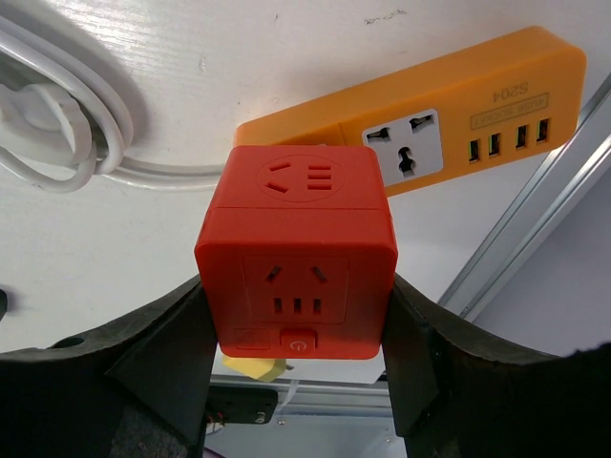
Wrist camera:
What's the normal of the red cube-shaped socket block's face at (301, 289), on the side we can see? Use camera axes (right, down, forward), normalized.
[-0.02, 0.59, -0.81]
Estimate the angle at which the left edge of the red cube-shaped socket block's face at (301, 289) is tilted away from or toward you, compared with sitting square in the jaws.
0°.
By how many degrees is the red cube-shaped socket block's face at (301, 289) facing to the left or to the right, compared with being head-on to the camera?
3° to the left.
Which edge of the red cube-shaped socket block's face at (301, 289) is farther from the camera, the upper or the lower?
The lower edge.
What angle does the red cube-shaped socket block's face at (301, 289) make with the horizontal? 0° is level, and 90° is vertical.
7°.
